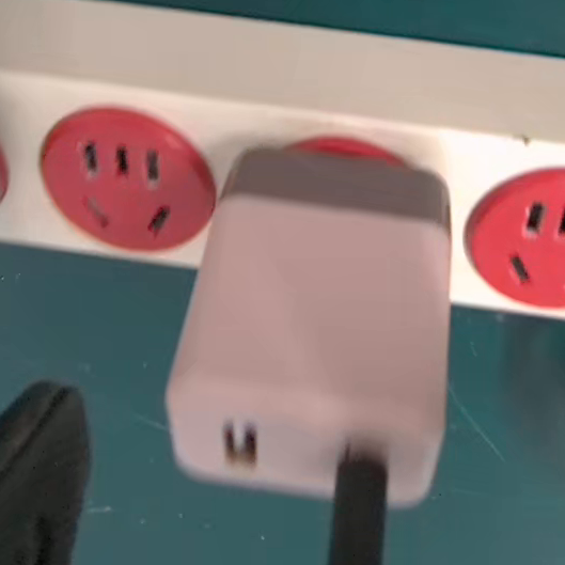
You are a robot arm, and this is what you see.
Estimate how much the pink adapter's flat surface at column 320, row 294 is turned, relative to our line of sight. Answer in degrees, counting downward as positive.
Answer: -27
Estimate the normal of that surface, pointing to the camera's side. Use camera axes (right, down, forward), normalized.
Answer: [-0.03, -0.47, -0.88]
